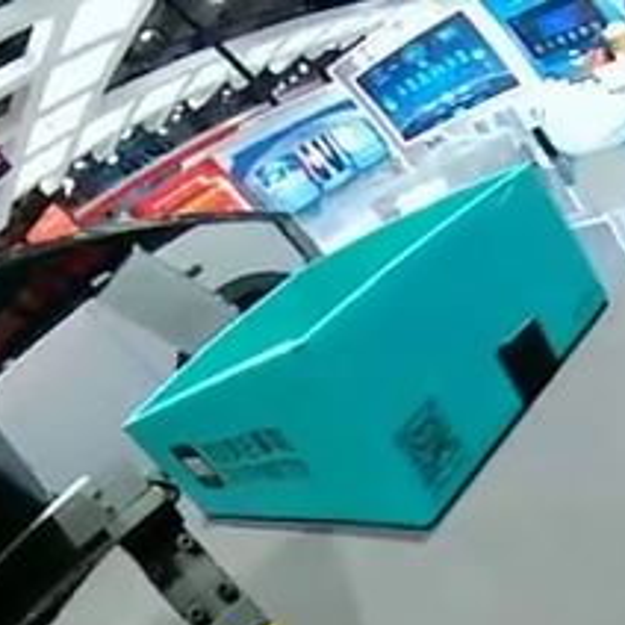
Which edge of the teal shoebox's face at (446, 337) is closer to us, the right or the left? left
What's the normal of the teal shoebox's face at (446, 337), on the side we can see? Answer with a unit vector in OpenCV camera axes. [0.53, -0.24, -0.81]
